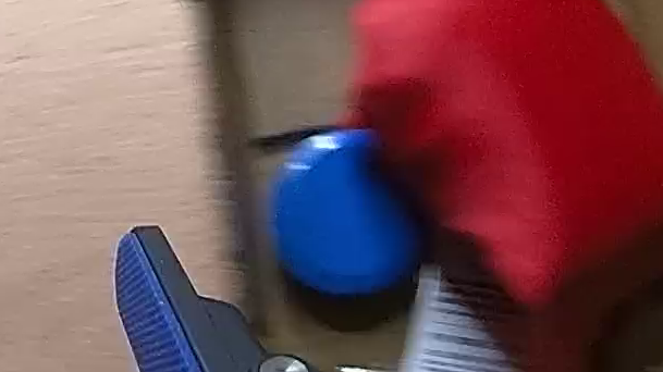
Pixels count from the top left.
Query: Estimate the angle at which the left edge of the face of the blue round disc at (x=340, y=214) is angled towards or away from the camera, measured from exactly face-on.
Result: Towards the camera by 4°
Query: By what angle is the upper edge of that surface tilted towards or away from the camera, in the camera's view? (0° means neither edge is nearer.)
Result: Away from the camera by 10°
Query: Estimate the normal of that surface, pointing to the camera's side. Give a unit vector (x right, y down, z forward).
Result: (0.05, -0.21, -0.98)
